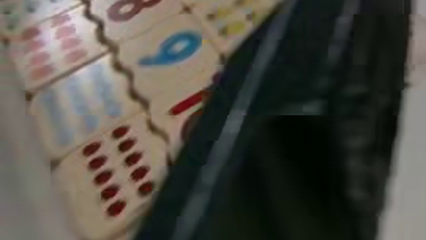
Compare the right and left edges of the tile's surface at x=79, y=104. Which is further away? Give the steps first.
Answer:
Normal (right, down, forward): (-0.34, -0.59, -0.73)
Result: The left edge.
